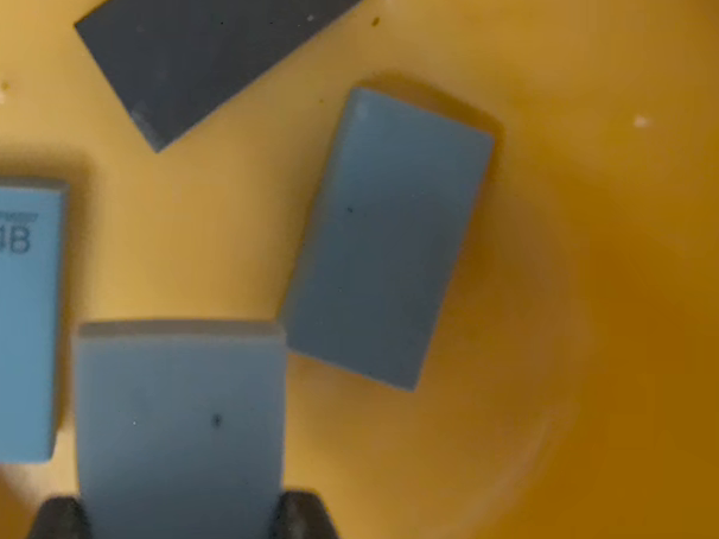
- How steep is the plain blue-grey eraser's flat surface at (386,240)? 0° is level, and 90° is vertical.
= 3°
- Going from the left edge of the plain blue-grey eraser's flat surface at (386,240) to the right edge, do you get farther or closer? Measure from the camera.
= farther
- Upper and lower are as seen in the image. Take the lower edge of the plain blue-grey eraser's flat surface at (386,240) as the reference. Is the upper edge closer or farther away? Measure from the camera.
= closer
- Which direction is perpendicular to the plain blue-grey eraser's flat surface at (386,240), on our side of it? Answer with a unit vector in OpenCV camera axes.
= (0.25, 0.27, -0.93)
